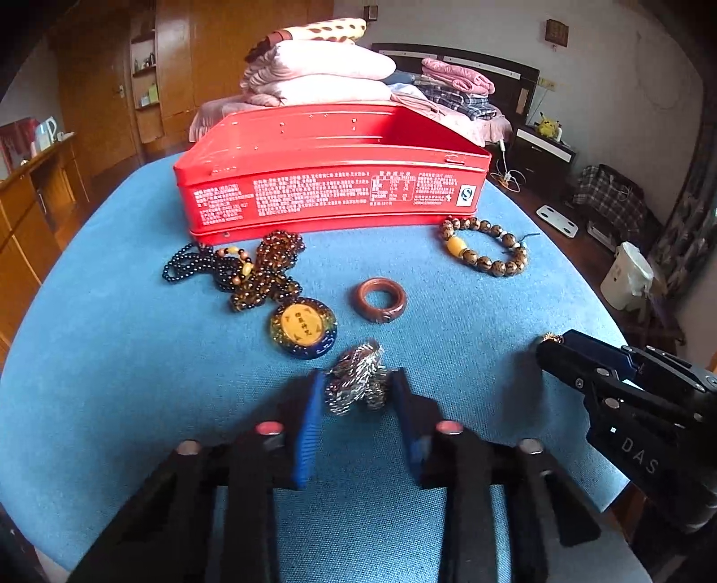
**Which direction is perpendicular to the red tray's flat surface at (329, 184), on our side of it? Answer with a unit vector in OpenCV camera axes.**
(0.21, 0.71, -0.67)

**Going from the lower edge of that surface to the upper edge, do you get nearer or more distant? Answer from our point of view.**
Nearer.

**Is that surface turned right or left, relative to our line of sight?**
Right.

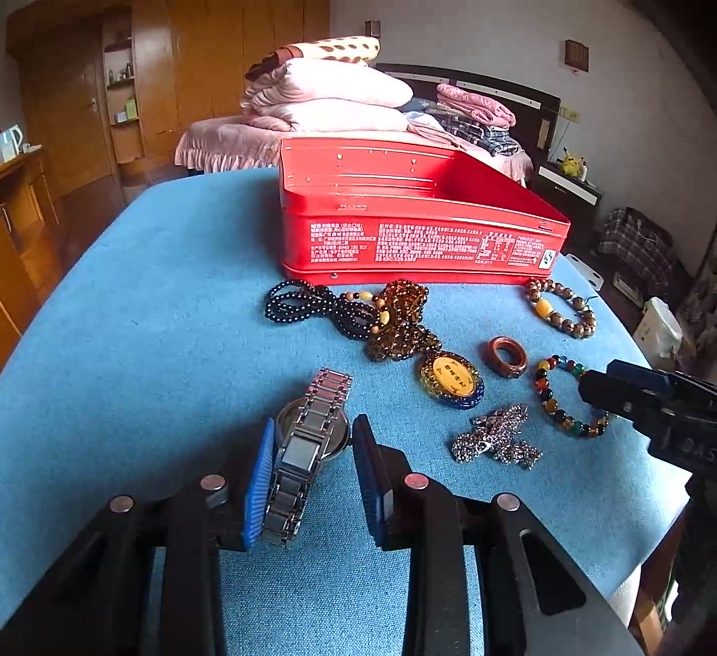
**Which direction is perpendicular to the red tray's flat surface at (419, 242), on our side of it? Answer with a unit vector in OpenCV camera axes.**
(0.19, 0.69, -0.70)

